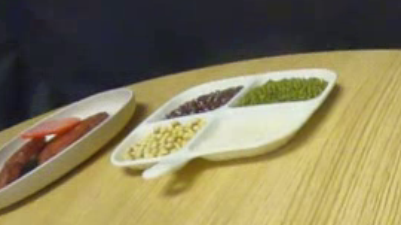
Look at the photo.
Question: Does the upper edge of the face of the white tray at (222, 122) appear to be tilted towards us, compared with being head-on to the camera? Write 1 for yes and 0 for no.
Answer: 0

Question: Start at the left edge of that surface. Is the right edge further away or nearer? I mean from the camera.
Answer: Nearer

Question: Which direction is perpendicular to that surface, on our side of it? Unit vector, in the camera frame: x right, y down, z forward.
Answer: (-0.34, -0.86, -0.37)

